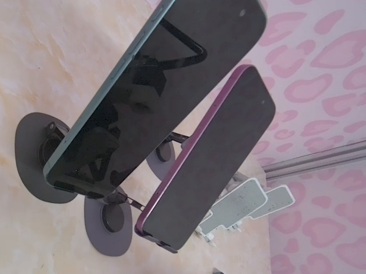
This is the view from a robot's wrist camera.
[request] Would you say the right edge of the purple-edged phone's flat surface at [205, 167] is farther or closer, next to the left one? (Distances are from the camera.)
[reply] Farther
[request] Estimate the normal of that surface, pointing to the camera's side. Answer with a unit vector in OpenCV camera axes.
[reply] (0.71, 0.26, -0.65)
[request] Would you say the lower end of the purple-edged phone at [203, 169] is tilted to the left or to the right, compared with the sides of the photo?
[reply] To the left
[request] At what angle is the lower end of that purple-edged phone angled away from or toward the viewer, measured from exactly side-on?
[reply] 10° toward the viewer
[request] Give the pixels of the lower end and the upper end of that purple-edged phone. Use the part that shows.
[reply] [154, 245] and [267, 71]
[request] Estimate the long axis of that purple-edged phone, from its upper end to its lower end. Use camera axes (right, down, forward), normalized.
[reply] (-0.49, 0.84, -0.21)
